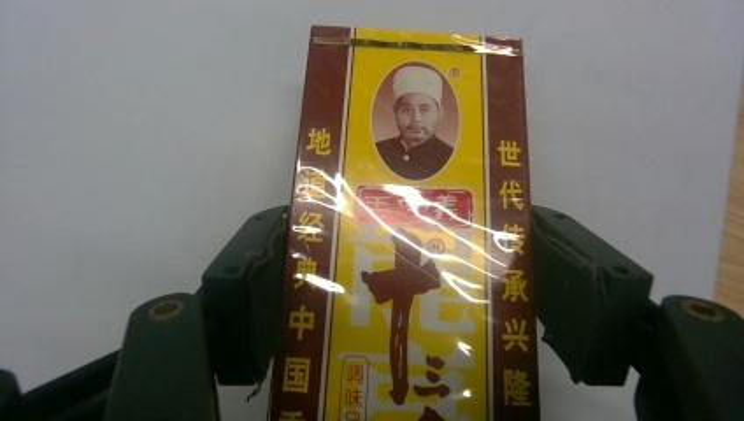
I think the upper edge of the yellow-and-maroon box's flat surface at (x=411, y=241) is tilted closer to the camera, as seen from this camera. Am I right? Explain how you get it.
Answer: Normal (right, down, forward): [0.01, -0.22, -0.98]
Result: No
